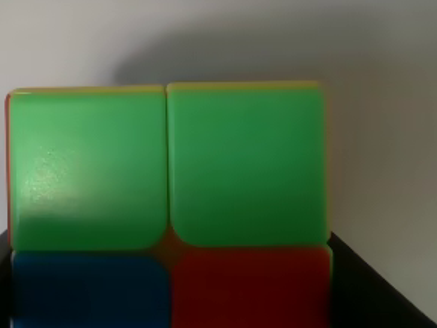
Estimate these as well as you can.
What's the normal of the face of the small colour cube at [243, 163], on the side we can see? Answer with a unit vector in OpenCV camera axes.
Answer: x=0.14, y=0.05, z=-0.99
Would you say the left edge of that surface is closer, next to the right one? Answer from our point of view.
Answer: yes
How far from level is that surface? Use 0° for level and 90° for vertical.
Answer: 7°
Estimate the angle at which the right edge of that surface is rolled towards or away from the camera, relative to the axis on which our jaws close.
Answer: 3° away from the camera
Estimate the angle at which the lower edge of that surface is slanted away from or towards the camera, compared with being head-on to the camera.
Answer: 3° away from the camera
